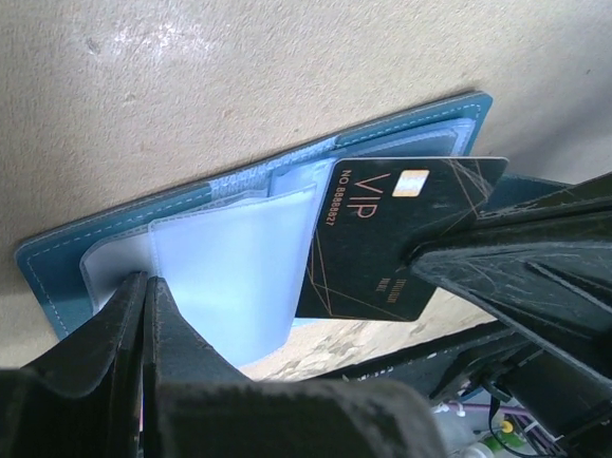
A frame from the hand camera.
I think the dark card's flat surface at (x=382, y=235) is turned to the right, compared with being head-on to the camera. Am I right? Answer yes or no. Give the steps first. Normal (right, down, forward): (0.27, 0.62, -0.74)
Result: yes
